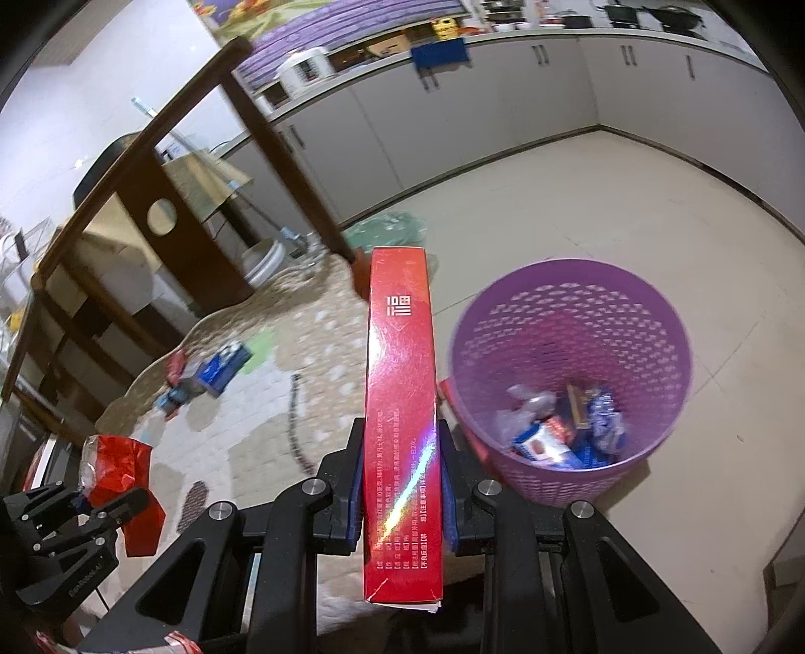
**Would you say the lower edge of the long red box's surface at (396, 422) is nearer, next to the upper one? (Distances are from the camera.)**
Yes.

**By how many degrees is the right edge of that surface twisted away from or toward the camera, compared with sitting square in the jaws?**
Toward the camera by 1 deg.

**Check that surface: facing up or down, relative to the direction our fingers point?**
Up.

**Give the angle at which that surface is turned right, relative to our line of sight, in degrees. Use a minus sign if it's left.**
-1

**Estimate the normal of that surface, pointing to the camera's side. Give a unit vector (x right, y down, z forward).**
[0.00, -0.48, -0.88]

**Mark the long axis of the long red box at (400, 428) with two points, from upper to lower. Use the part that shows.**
(396, 246) and (404, 607)

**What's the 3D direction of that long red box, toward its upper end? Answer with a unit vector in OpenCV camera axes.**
[-0.02, -0.87, 0.49]

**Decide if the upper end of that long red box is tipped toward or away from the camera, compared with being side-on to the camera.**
Away from the camera.

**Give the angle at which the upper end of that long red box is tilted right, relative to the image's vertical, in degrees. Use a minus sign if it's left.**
-1

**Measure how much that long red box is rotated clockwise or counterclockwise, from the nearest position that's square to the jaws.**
Counterclockwise by 1 deg.

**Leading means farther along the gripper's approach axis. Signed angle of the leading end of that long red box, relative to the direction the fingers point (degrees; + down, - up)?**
-50

